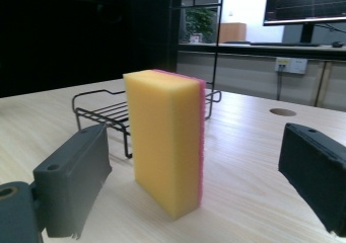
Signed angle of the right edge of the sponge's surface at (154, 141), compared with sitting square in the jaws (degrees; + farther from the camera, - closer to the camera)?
-52
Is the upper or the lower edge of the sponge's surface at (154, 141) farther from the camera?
lower
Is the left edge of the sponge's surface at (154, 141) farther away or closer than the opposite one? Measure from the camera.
farther away
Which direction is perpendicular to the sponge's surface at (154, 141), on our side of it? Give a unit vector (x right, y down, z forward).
x=-0.79, y=0.25, z=-0.56
